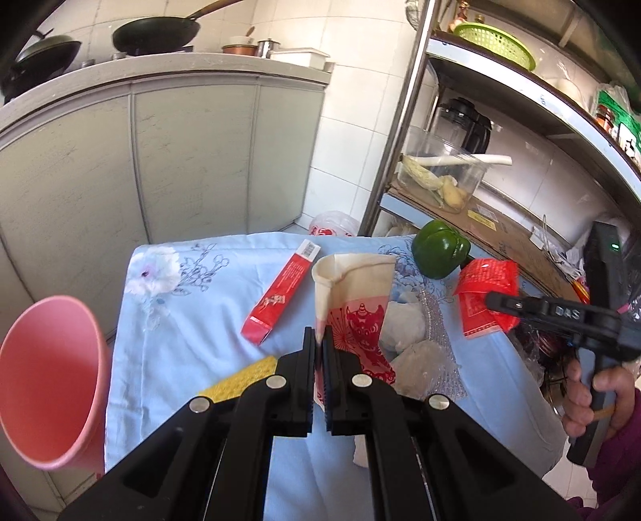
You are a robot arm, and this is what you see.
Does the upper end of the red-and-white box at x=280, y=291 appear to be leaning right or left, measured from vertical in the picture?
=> Right.
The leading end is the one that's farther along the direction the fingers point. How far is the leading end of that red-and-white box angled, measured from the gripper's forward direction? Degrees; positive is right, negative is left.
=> 21
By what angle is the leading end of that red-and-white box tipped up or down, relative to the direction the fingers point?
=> Up by 26°.
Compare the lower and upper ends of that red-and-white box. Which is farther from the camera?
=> The upper end.
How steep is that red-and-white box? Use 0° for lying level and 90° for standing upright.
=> 2°.
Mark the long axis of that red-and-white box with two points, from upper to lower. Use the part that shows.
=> x=313, y=242 and x=249, y=340
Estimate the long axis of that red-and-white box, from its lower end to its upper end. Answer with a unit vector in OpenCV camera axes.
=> (0.32, -0.58, 0.75)
